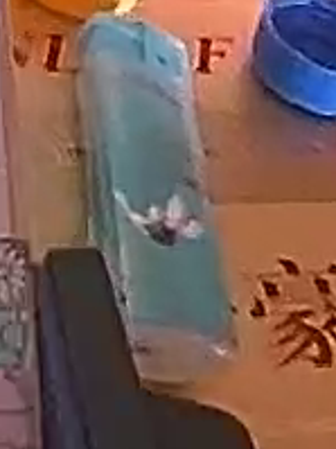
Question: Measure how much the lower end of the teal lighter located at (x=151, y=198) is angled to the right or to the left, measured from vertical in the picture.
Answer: 10 deg right

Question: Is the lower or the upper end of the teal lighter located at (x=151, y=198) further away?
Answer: Upper

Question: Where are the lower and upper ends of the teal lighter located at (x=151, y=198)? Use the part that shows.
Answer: (x=181, y=384) and (x=118, y=12)

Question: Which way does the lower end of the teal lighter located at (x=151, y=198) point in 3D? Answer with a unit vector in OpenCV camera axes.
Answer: [0.14, 0.75, -0.64]

